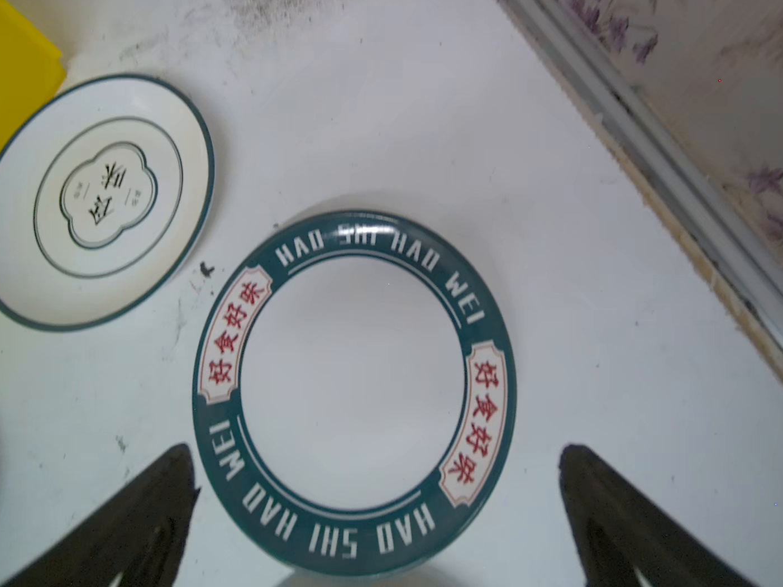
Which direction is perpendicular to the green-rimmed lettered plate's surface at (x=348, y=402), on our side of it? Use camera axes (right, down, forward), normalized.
(-0.07, -0.17, -0.98)
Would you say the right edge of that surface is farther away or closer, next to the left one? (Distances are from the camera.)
Closer
